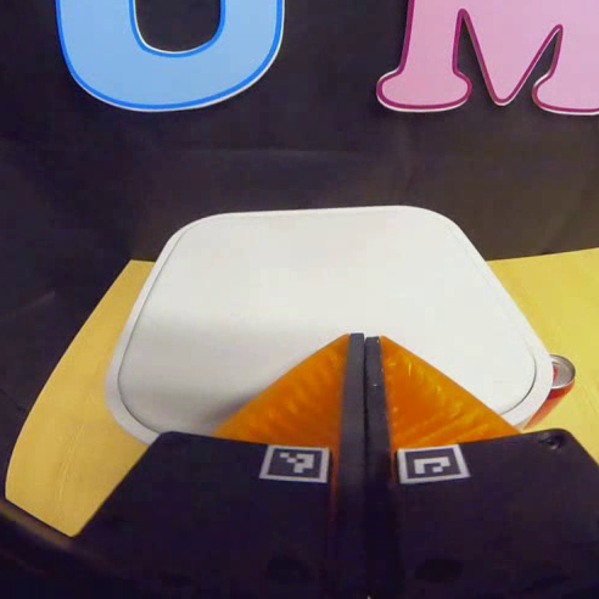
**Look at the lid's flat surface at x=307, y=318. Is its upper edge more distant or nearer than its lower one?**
More distant.

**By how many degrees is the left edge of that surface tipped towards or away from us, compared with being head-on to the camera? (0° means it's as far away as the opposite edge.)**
6 degrees away.

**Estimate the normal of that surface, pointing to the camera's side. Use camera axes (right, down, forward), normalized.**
x=-0.09, y=-0.72, z=-0.68

